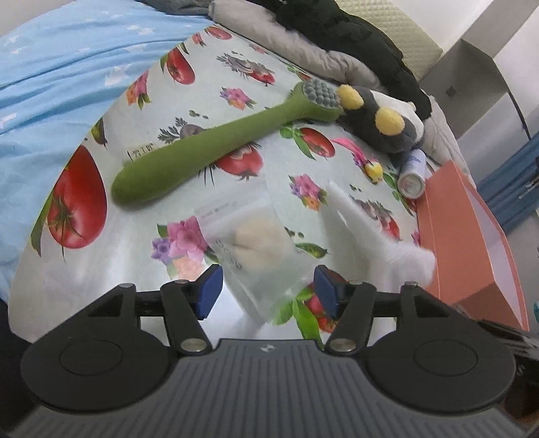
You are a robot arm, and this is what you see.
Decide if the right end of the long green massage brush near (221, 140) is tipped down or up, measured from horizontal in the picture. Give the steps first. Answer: Ends: right (336, 91); left (114, 201)
Result: up
